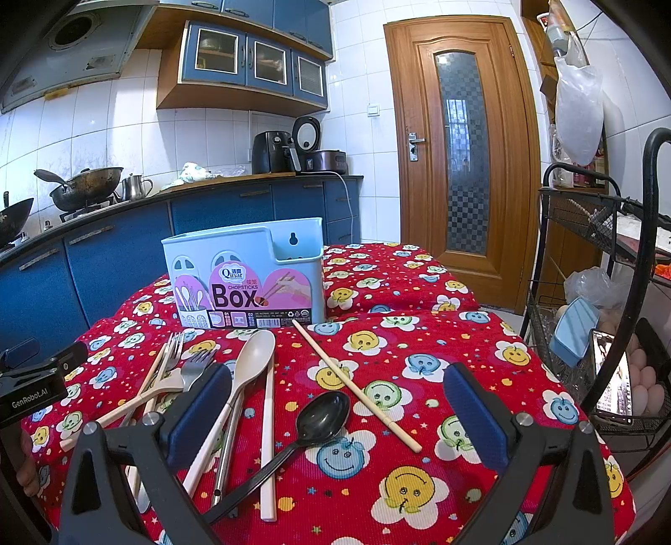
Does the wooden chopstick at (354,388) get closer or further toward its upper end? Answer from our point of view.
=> further
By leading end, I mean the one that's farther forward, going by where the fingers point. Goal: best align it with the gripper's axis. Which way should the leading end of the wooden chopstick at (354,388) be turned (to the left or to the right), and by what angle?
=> turn it right by 29 degrees
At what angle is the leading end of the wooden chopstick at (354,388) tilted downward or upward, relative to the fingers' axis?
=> up by 4 degrees
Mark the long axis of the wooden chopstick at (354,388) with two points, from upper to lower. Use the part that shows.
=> (292,320) and (419,452)
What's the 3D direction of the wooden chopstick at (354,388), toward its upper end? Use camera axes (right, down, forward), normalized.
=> [-0.48, -0.23, 0.85]
